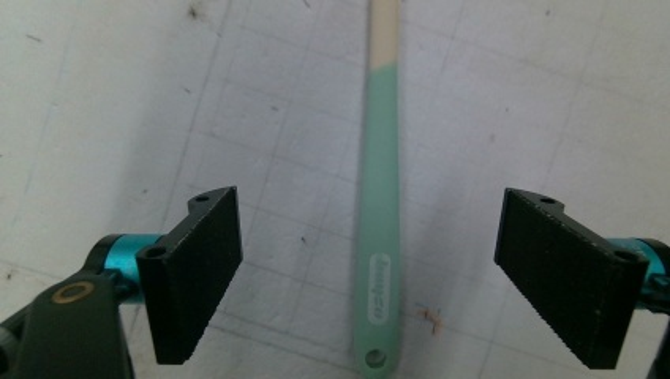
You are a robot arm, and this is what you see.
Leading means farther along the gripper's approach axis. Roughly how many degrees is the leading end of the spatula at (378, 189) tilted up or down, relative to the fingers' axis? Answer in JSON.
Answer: {"direction": "up", "degrees": 71}
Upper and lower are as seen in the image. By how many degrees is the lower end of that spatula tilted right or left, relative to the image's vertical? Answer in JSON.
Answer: {"direction": "left", "degrees": 1}
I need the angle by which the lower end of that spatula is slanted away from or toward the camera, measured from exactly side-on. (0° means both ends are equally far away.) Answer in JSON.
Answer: {"direction": "toward", "degrees": 2}
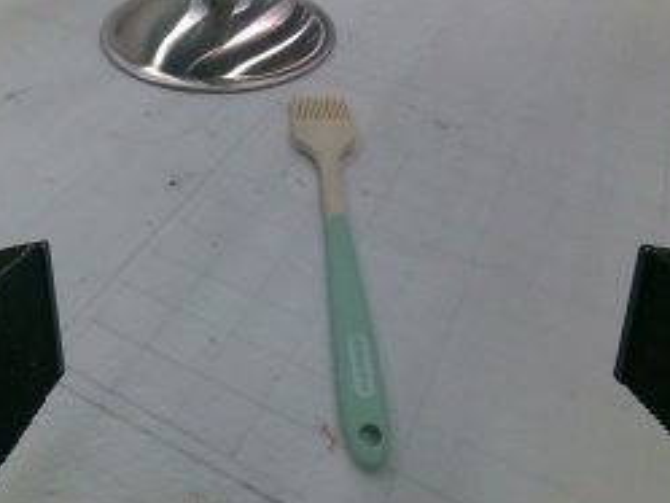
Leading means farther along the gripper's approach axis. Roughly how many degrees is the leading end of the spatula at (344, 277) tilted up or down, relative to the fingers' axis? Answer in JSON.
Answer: {"direction": "up", "degrees": 28}
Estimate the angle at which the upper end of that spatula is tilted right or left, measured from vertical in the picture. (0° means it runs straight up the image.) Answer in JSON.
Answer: {"direction": "left", "degrees": 7}
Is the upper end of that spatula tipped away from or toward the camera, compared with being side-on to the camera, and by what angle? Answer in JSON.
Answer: {"direction": "away", "degrees": 45}
